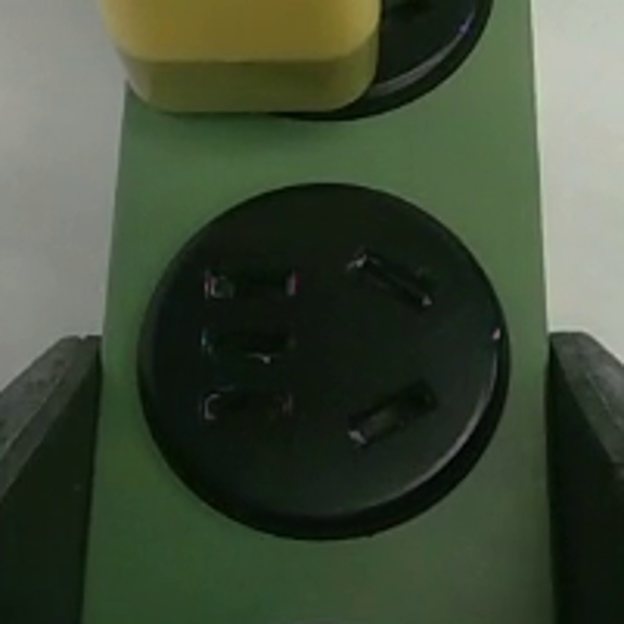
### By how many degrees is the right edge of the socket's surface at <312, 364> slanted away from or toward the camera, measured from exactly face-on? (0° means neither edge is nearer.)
toward by 4°

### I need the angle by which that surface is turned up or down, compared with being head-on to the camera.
up by 19°

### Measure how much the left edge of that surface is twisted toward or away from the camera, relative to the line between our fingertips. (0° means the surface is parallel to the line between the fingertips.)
away by 2°

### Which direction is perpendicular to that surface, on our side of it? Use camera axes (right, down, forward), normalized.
[-0.06, -0.37, -0.93]

